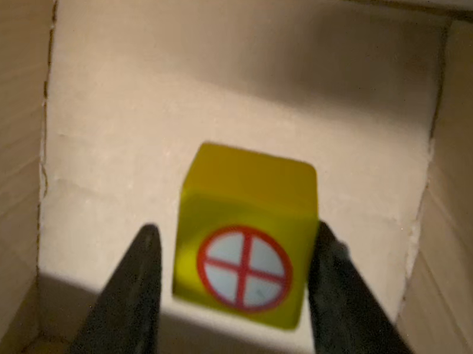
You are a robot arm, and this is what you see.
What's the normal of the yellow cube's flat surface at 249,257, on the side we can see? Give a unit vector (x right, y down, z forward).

x=-0.03, y=0.40, z=-0.92

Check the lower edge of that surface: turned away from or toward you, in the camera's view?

away from me

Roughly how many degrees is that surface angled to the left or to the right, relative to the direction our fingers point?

4° to the left

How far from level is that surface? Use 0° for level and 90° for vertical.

8°

